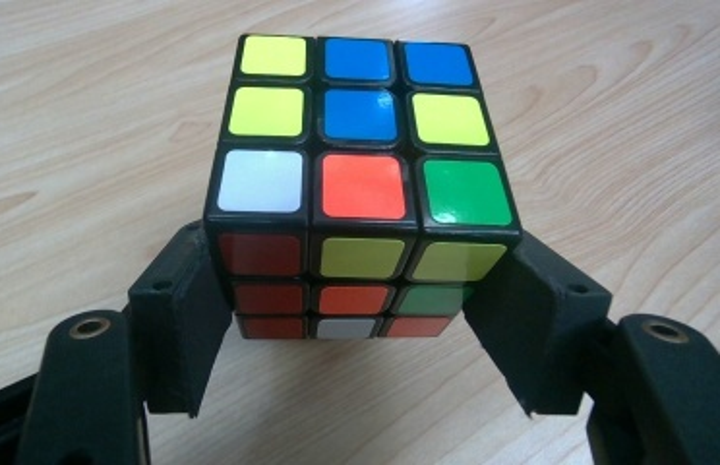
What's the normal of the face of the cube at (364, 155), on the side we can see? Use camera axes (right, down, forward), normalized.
[0.15, -0.47, -0.87]
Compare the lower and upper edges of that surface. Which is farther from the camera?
upper
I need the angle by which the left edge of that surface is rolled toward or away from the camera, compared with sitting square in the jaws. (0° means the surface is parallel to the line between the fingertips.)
toward by 2 deg
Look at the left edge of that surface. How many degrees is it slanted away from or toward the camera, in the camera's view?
toward by 11 deg
